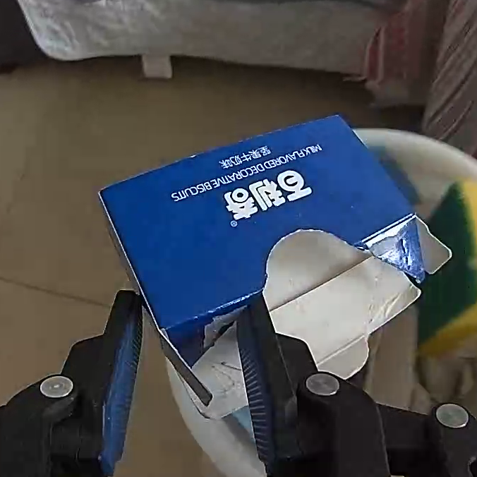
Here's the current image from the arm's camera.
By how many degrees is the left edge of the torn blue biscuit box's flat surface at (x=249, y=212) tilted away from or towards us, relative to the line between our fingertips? towards by 4°
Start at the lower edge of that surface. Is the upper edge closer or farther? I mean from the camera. farther
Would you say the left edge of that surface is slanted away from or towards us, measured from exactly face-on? towards
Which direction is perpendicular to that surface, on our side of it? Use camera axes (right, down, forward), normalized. [0.18, -0.45, -0.88]
